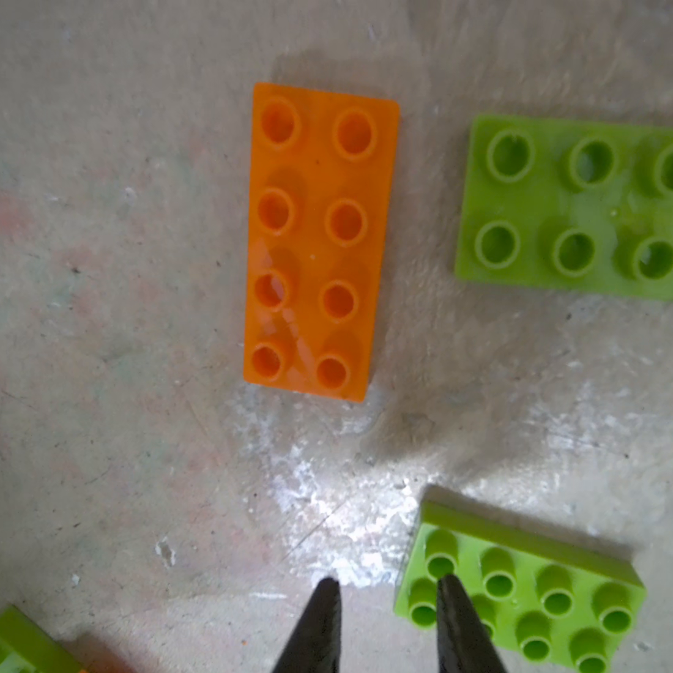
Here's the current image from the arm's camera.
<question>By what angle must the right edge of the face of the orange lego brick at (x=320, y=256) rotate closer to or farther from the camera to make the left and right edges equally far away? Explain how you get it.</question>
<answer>Normal (right, down, forward): x=-0.21, y=0.22, z=-0.95
Result: Turn it farther from the camera by 14 degrees.</answer>
